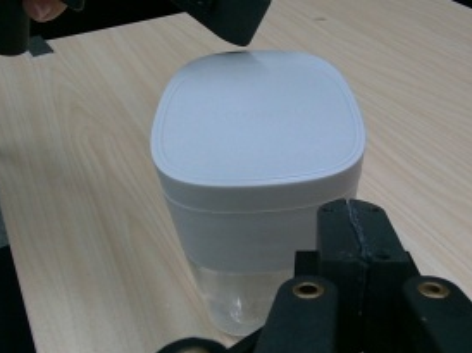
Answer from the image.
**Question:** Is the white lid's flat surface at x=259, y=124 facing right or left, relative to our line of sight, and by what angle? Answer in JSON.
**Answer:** {"direction": "left", "degrees": 5}

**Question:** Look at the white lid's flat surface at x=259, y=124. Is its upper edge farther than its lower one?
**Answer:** yes

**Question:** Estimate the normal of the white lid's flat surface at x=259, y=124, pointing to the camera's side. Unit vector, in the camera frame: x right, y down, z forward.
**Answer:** x=-0.10, y=-0.70, z=-0.71

